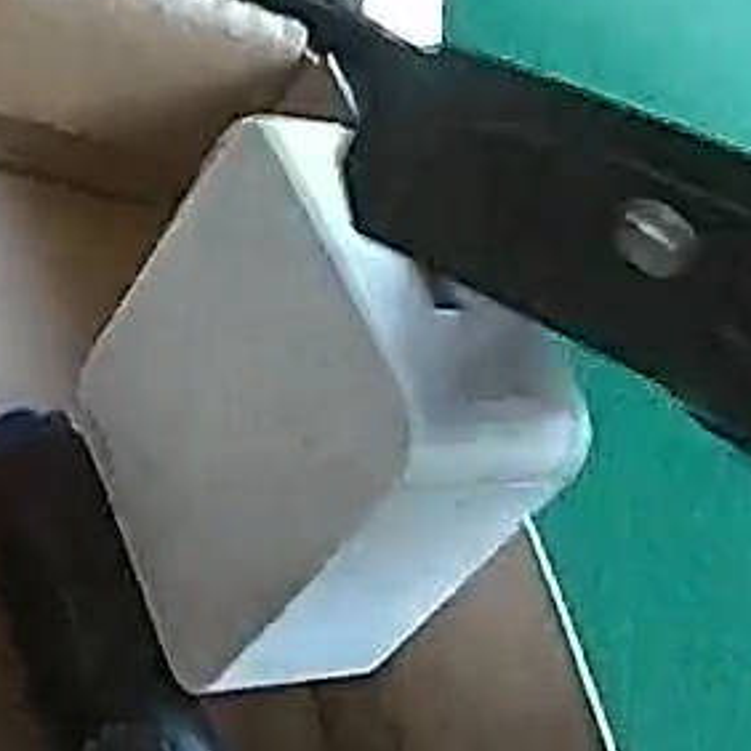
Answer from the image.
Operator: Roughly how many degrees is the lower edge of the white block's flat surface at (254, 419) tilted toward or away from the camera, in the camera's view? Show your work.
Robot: Normal (right, down, forward): (-0.70, 0.01, -0.72)
Result: Away from the camera by 2°.
